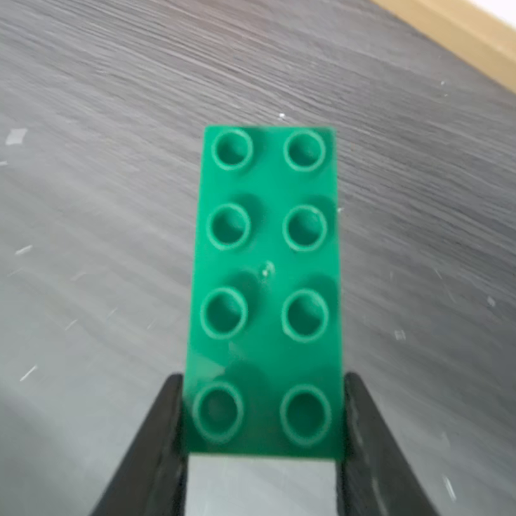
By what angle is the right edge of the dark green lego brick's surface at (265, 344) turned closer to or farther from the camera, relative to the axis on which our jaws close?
4° closer

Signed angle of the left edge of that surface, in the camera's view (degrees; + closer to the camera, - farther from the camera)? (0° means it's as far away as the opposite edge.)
-4

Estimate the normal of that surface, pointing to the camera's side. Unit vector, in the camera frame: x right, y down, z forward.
[-0.09, -0.02, -1.00]

